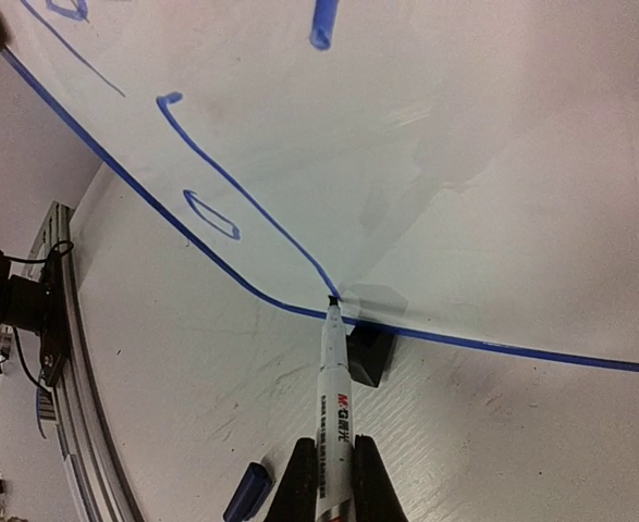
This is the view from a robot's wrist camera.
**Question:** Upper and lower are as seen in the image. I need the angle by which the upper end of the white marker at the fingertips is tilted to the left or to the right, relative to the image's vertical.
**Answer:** 0 degrees

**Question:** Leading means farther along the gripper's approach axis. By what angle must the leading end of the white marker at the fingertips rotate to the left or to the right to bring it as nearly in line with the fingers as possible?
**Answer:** 0 degrees

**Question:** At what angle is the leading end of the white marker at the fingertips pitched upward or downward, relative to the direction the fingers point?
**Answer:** up by 9 degrees

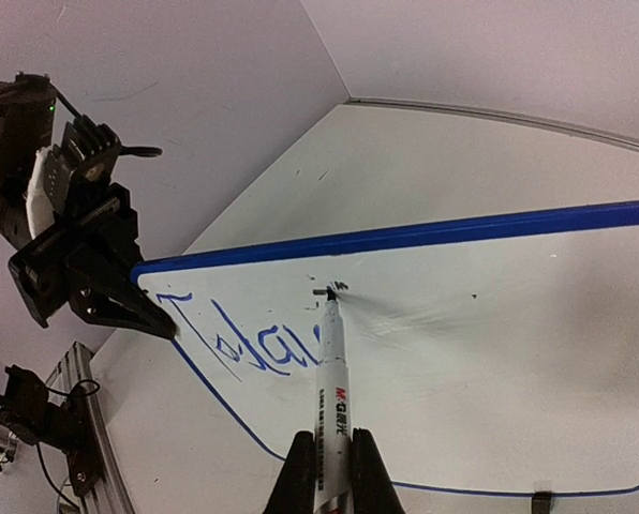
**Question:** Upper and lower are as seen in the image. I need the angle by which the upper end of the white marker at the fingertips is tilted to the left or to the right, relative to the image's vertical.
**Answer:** 0 degrees

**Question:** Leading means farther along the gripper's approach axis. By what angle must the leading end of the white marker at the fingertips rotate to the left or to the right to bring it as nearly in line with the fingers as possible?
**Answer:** 0 degrees

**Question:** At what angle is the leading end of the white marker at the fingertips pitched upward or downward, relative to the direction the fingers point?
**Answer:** up by 3 degrees

